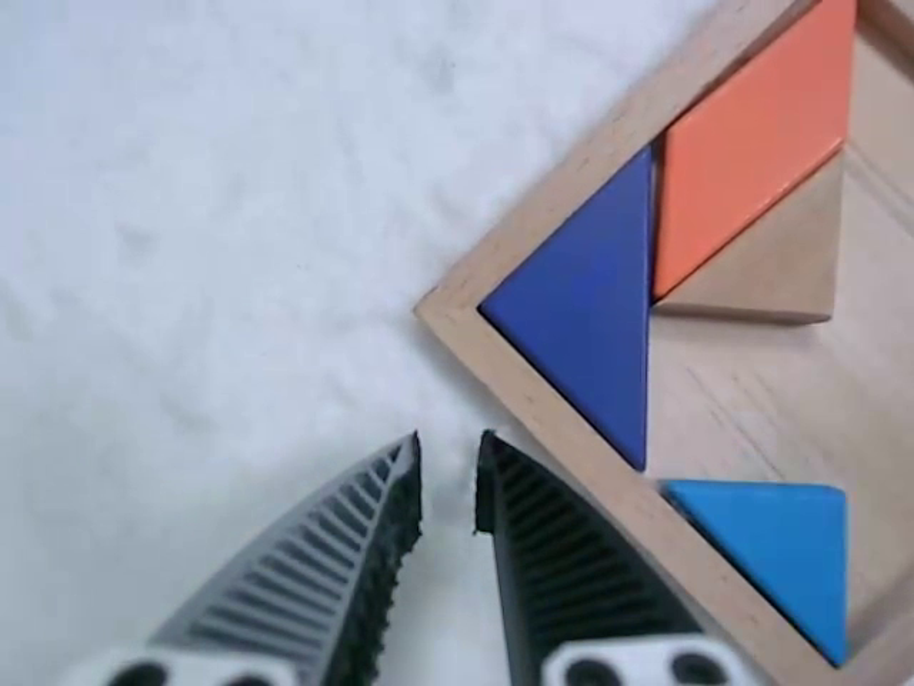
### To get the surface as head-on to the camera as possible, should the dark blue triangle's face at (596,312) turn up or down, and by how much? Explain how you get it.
Normal (right, down, forward): x=-0.10, y=-0.03, z=-0.99
Result: Turn it down by 4°

